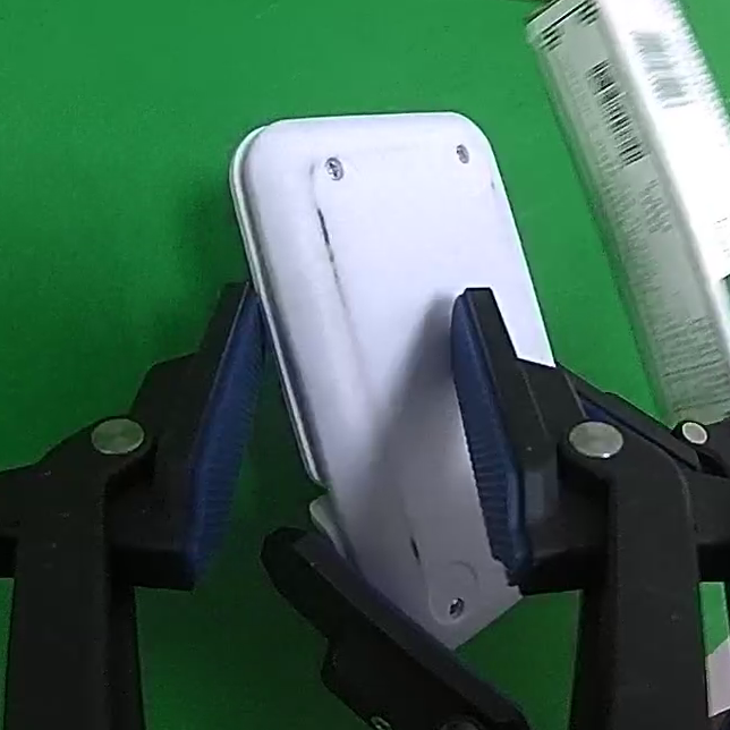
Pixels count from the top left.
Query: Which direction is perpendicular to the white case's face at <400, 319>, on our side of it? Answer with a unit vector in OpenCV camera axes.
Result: [0.52, -0.05, -0.85]
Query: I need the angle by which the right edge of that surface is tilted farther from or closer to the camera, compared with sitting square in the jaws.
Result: 30 degrees farther
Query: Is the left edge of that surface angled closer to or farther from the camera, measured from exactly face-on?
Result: Closer
